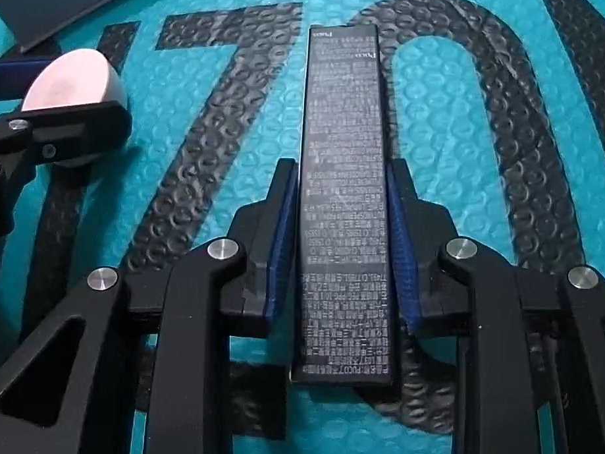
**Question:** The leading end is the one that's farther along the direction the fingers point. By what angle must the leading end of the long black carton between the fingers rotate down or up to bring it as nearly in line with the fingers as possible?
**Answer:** turn it down by 36 deg

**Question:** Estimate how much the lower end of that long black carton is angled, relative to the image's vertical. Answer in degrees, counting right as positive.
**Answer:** 0

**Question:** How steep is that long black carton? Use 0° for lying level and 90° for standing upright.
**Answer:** 0 deg

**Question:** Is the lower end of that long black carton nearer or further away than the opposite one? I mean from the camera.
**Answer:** nearer

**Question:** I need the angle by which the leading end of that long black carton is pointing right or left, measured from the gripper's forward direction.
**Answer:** 0 deg

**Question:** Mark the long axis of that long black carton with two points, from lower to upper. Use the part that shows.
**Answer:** <345, 390> and <344, 25>

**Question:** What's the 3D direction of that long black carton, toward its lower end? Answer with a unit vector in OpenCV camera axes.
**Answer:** (-0.05, 0.96, -0.27)

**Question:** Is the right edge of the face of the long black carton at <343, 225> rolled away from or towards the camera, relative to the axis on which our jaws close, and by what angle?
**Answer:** towards by 4 deg

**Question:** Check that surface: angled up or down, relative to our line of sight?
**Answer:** up

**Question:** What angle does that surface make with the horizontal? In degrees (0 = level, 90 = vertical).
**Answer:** 2 deg

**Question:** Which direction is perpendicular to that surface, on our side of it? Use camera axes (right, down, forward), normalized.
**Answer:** (-0.15, -0.27, -0.95)

